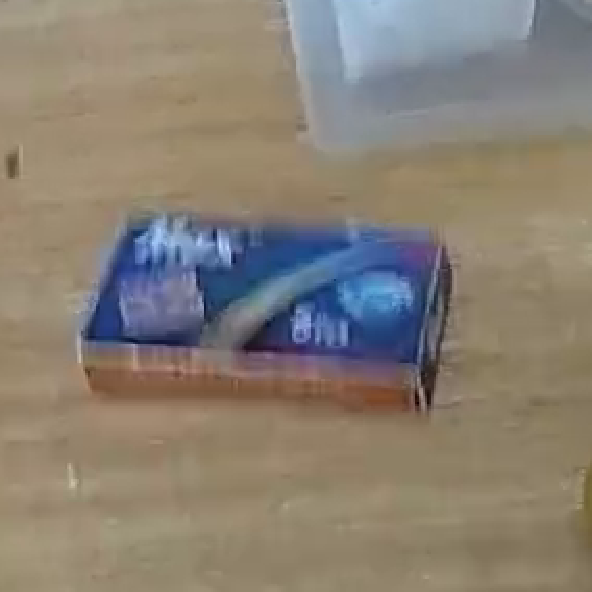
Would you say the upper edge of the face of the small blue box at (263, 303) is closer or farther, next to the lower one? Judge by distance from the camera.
Farther.
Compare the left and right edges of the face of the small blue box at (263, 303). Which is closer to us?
Right.
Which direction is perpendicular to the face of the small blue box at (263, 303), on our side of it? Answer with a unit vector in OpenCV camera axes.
x=-0.10, y=-0.70, z=-0.71
